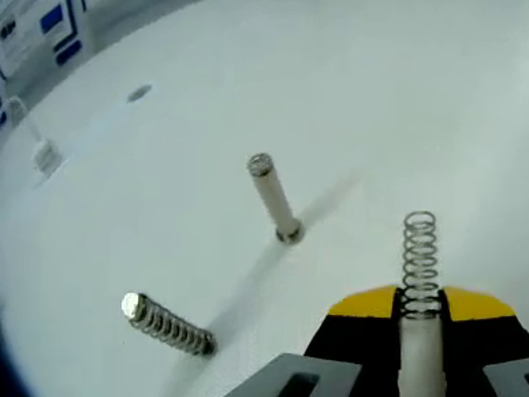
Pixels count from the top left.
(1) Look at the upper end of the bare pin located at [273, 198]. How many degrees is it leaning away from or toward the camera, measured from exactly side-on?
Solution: 49° toward
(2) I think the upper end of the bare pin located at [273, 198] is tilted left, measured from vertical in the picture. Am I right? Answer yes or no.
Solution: Yes
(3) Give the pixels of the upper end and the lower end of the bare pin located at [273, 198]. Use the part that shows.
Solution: [254, 154] and [295, 241]
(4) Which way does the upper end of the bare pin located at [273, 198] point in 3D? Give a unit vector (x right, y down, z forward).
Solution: [-0.32, -0.61, -0.73]
